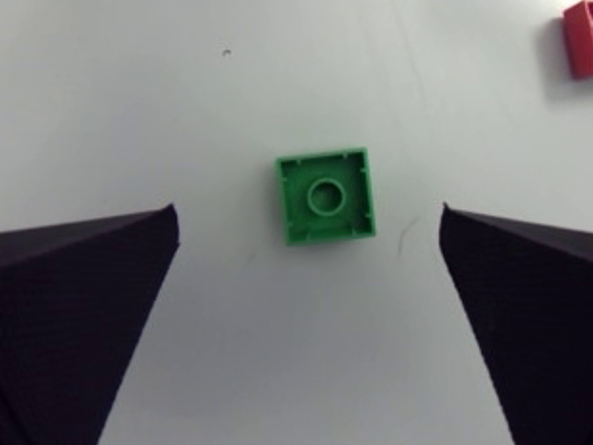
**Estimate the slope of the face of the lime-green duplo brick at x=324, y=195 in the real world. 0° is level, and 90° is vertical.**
2°

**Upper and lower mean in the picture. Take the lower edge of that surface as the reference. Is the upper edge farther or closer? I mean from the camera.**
closer

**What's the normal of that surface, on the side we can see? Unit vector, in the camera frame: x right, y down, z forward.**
[-0.05, 0.21, -0.98]

